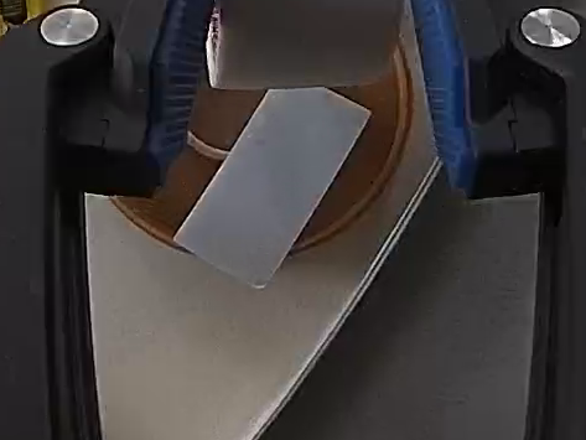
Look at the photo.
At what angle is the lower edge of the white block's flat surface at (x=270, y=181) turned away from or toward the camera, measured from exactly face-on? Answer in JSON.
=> {"direction": "away", "degrees": 2}
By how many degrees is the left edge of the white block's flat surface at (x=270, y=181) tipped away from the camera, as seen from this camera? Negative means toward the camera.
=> 5
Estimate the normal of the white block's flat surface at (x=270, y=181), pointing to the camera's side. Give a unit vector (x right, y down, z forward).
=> [-0.06, 0.08, -0.99]
